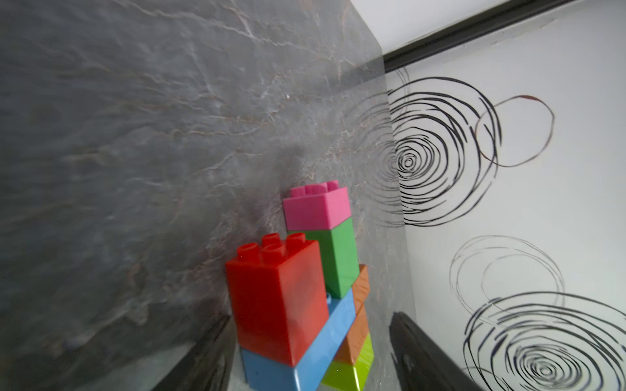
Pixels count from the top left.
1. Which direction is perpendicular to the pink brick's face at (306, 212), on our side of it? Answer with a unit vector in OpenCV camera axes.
x=-0.49, y=0.16, z=-0.86
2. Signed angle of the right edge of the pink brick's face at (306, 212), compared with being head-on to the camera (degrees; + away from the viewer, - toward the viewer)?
-32
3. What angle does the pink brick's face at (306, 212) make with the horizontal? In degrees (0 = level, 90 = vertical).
90°
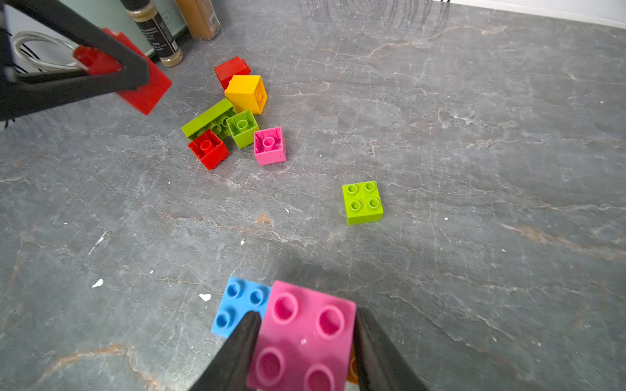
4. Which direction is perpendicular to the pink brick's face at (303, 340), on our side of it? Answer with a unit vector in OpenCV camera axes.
x=-0.03, y=-0.44, z=-0.90
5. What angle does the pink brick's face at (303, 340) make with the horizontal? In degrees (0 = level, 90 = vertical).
4°
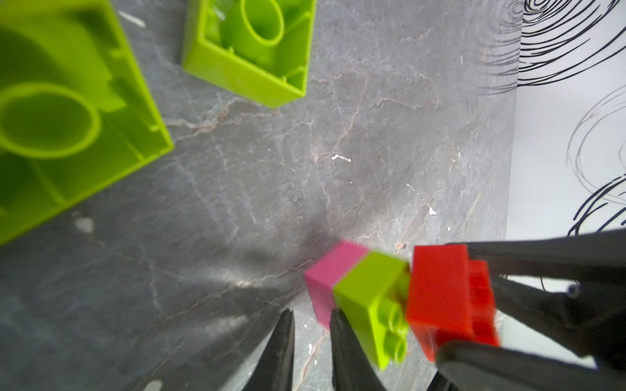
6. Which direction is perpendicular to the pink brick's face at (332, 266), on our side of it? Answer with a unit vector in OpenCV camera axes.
x=-0.27, y=-0.91, z=-0.32
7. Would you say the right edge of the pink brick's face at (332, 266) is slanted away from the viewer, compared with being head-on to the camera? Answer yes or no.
No
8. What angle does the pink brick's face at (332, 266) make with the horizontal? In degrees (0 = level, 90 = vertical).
89°
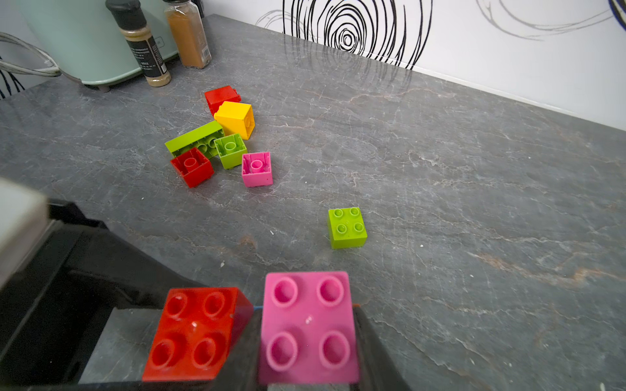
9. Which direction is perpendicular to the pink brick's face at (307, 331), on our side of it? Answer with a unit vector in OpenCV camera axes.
x=-0.04, y=-0.57, z=-0.82
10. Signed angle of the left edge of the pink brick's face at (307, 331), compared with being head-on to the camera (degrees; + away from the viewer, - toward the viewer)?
3
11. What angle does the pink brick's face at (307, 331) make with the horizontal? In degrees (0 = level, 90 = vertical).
5°
